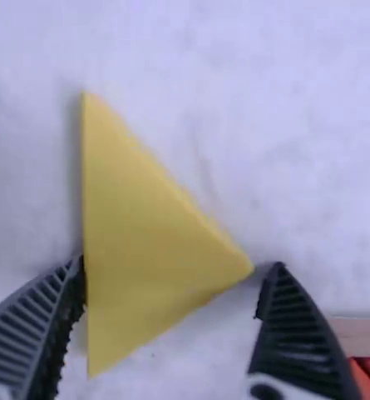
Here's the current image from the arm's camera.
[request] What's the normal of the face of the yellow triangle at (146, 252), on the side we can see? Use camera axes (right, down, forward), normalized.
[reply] x=0.12, y=0.42, z=-0.90
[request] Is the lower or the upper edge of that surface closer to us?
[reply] Upper.
